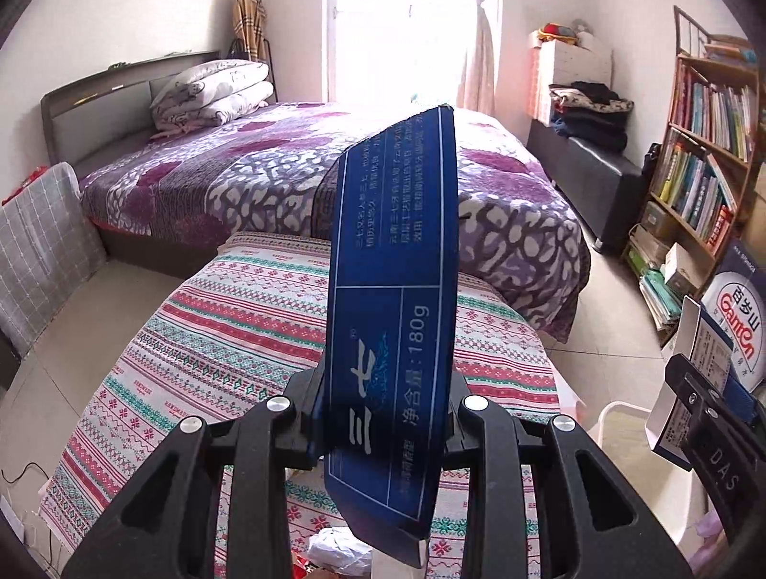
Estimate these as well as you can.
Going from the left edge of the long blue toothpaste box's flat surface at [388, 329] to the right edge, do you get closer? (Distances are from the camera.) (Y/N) Y
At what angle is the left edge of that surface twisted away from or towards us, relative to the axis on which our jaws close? 41° away
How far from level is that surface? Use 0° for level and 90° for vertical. 56°
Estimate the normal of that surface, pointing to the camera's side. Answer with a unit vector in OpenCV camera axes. (-0.63, -0.08, -0.78)
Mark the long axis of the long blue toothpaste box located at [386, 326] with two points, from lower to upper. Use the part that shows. [374, 546] and [394, 102]
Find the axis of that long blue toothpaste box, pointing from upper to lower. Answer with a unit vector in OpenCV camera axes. (-0.04, 1.00, -0.06)
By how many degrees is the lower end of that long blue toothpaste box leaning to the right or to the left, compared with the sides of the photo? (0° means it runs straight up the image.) 3° left
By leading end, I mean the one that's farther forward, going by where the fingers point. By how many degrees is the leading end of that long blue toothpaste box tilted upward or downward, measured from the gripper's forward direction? 69° up
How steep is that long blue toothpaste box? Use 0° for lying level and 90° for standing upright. 43°
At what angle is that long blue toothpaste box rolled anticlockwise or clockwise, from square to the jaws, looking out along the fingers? 3° clockwise
